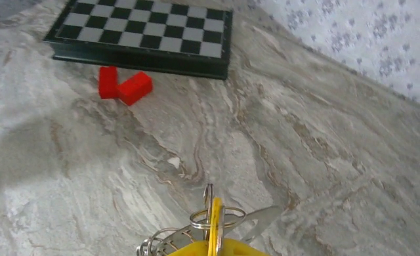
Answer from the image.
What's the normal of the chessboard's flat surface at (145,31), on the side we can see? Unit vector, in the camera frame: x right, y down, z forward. x=0.08, y=-0.58, z=-0.81
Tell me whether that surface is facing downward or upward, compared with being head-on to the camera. up
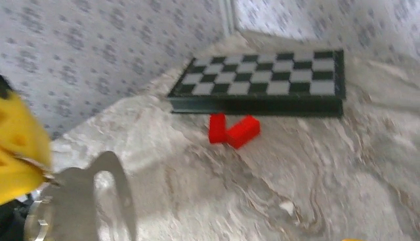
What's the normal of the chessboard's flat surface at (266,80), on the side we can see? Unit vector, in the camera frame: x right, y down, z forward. x=-0.22, y=-0.76, z=-0.62
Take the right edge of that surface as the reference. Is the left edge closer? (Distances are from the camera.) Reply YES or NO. NO
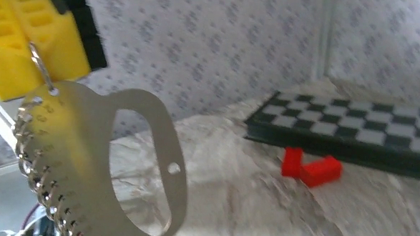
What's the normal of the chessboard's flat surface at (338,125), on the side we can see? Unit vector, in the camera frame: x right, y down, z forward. x=-0.12, y=-0.89, z=-0.45
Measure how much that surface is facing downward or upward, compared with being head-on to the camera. up by 61°
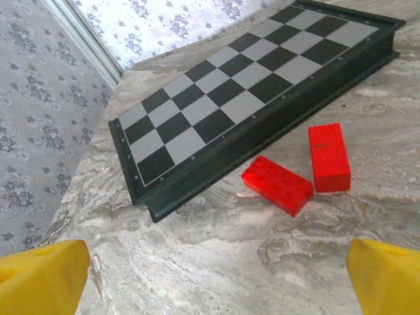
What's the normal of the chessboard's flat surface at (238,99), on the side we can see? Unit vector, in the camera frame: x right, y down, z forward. x=-0.37, y=-0.59, z=-0.72
